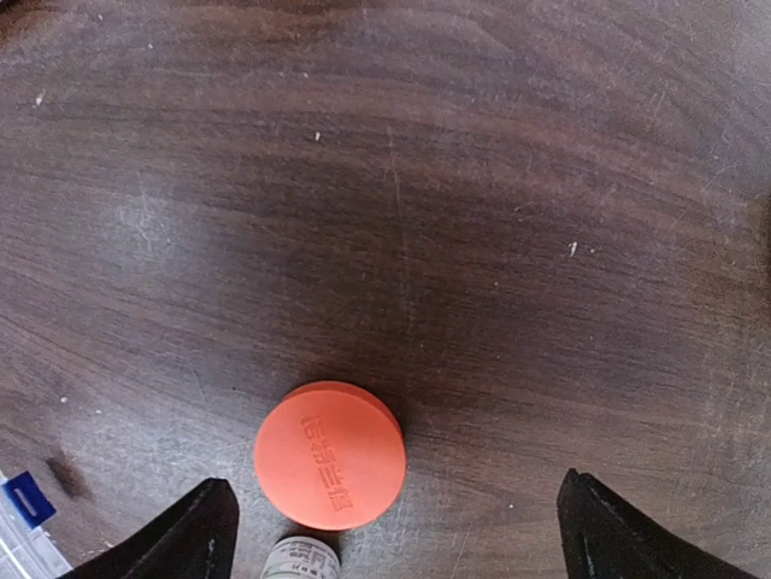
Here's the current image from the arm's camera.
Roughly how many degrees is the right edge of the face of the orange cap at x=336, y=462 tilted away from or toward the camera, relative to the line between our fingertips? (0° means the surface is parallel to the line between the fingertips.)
3° away.
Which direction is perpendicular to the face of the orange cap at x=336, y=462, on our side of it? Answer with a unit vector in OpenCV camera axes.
[0.02, -0.04, -1.00]
